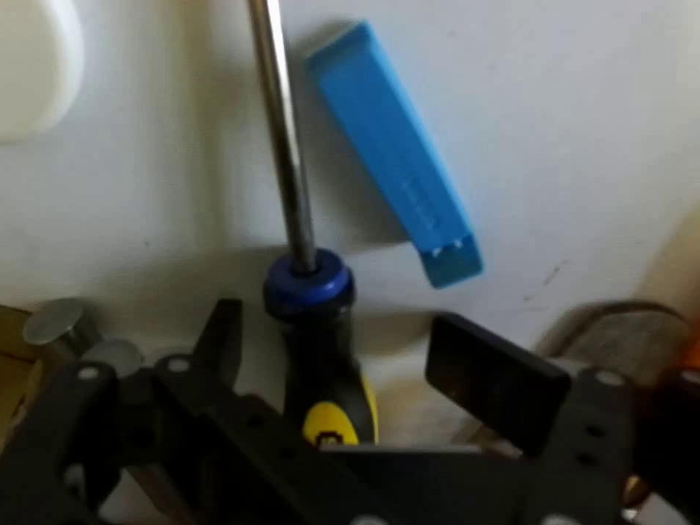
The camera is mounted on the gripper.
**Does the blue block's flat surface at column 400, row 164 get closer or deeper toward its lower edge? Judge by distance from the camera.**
Deeper

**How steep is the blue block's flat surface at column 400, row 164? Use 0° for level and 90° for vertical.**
2°

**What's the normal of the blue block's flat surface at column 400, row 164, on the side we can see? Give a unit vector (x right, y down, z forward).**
x=0.08, y=0.63, z=-0.77

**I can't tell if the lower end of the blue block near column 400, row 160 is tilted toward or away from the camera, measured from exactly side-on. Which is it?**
Away

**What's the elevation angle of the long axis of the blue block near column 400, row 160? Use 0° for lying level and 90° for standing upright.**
0°

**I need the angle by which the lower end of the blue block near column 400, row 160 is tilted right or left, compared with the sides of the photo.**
28° right

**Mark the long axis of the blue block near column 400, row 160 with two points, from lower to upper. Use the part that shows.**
column 464, row 279 and column 335, row 38

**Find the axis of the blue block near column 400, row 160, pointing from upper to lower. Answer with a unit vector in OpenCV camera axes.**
x=0.45, y=0.67, z=0.59

